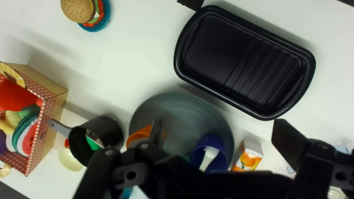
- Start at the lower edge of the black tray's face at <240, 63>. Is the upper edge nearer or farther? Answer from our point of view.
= nearer
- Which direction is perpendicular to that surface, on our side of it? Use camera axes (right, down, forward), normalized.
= (-0.27, 0.31, -0.91)
